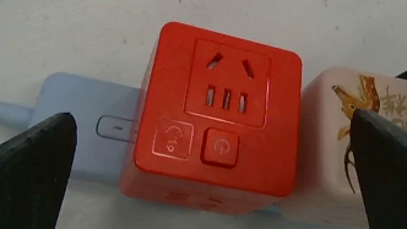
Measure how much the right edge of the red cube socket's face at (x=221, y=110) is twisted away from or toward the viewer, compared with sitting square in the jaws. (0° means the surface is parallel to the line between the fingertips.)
18° away from the viewer.

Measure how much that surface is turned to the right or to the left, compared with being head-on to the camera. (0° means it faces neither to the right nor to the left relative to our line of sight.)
17° to the right.

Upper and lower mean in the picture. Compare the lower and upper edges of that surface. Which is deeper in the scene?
The upper edge.

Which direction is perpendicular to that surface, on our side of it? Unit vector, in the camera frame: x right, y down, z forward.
(0.25, -0.25, -0.93)

